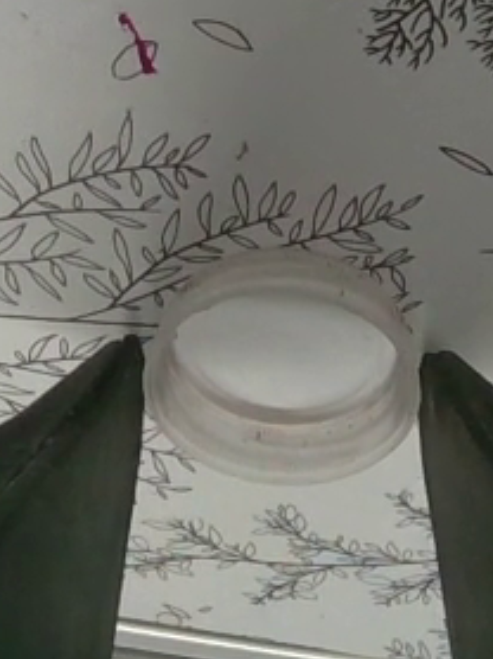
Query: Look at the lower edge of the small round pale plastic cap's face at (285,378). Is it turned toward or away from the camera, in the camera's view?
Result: Away
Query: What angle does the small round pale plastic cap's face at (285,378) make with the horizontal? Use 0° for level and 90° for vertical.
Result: 6°
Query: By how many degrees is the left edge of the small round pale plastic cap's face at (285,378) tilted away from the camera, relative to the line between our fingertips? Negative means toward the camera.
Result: 4
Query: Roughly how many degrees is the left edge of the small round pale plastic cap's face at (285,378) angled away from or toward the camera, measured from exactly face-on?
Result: Away by 6°
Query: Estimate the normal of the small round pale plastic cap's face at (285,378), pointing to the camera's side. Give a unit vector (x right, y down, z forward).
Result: (-0.11, 0.61, -0.78)
